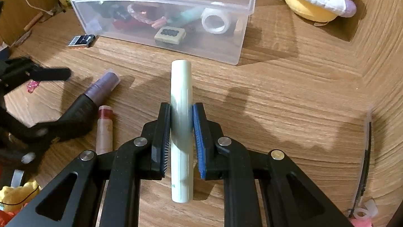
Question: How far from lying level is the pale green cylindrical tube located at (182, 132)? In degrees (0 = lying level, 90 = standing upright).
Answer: 22 degrees

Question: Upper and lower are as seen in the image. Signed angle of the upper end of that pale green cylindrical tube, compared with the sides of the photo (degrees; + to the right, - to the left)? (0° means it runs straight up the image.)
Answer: 1

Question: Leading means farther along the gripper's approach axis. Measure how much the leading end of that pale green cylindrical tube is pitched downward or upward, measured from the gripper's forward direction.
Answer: up by 54 degrees

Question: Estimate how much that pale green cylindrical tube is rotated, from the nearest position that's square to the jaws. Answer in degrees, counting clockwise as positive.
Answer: 1

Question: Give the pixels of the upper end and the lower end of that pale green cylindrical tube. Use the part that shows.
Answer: (182, 59) and (181, 203)

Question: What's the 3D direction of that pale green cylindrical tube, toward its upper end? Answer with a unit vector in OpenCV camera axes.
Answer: x=-0.02, y=-1.00, z=0.09

